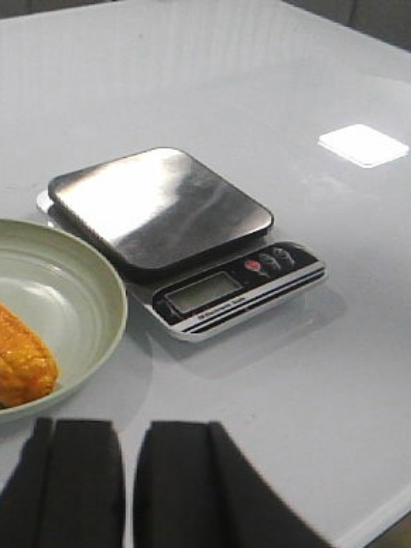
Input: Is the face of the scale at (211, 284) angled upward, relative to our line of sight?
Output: Yes.
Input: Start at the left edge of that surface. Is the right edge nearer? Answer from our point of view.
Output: No.
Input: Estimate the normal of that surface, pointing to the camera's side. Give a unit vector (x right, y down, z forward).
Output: (0.20, -0.74, -0.65)
